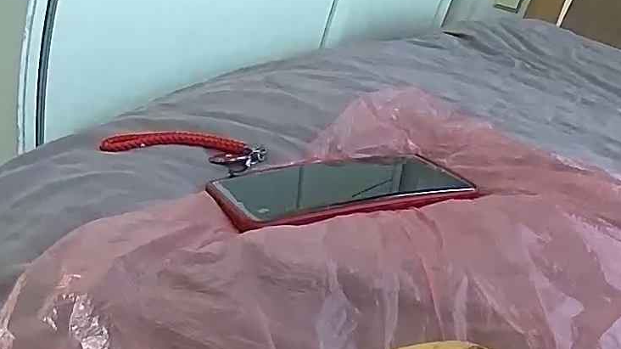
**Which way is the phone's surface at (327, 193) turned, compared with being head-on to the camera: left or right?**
right

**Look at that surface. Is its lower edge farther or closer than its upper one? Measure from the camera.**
closer

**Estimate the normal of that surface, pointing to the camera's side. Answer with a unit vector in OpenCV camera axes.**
(0.11, -0.93, -0.35)

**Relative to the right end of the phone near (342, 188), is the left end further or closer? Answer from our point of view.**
closer

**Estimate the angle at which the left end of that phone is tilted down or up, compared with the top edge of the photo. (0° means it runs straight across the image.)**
6° down

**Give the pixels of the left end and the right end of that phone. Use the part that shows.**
(207, 209) and (479, 180)

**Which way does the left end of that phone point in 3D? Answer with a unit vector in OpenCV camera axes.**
(-0.91, 0.05, -0.42)

